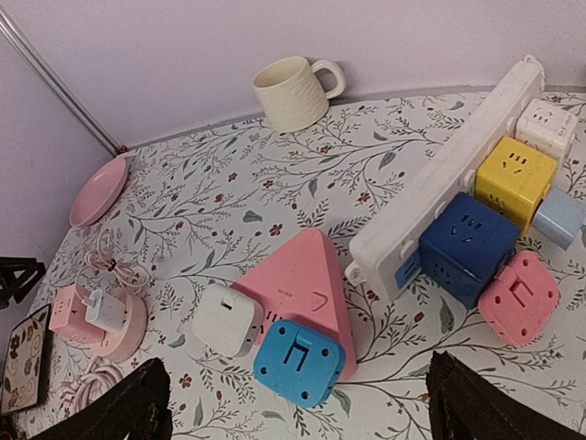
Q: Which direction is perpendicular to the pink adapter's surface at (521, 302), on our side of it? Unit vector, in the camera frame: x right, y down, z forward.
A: x=-0.13, y=-0.32, z=-0.94
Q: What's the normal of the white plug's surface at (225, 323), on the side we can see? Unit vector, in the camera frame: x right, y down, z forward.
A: x=-0.46, y=-0.39, z=-0.80
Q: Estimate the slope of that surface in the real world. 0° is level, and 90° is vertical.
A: 11°
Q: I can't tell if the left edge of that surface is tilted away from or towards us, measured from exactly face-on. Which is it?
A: away from us
